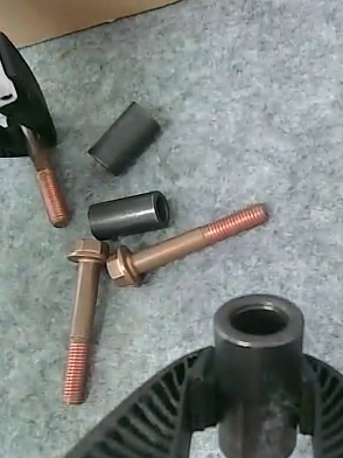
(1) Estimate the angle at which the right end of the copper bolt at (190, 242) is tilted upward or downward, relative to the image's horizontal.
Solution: 22° up.
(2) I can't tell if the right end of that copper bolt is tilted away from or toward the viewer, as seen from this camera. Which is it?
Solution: Toward.
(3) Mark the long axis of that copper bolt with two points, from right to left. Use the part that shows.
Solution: (267, 211) and (109, 275)
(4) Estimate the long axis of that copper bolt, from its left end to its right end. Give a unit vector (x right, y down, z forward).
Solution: x=0.90, y=-0.39, z=-0.19
